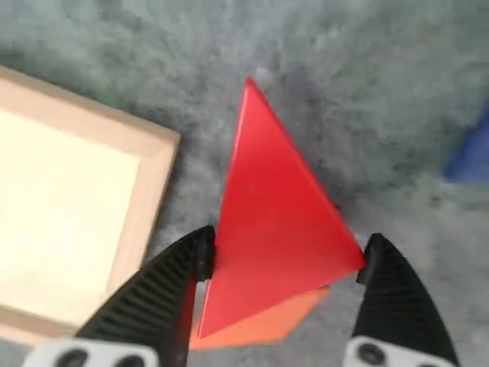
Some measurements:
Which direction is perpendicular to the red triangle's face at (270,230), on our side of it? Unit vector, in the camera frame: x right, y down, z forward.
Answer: x=-0.08, y=0.47, z=-0.88
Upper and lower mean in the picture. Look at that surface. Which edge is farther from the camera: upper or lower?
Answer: Lower
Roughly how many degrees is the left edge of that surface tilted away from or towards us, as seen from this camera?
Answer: 1 deg away
